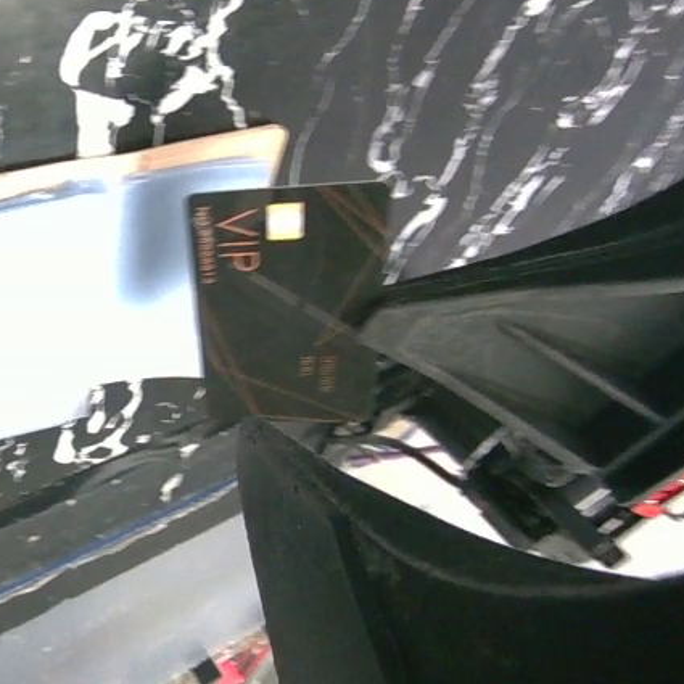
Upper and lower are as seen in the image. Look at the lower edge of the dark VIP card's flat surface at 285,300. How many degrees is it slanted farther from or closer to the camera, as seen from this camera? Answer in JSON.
{"direction": "farther", "degrees": 32}
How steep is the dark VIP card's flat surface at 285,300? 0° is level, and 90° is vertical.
43°
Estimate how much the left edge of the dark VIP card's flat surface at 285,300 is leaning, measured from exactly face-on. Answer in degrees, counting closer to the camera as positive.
1
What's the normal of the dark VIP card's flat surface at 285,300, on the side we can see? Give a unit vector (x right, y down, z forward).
[0.08, 0.57, -0.82]
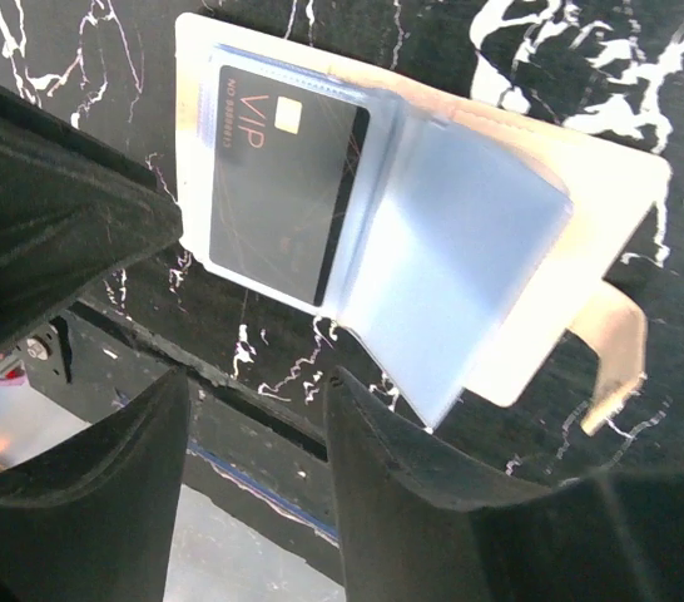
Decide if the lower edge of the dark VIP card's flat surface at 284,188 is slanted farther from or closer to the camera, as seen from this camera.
Farther
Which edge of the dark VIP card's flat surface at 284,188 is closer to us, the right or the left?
The right edge
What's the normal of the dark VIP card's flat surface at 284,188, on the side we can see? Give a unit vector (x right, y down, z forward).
[-0.38, 0.55, -0.74]
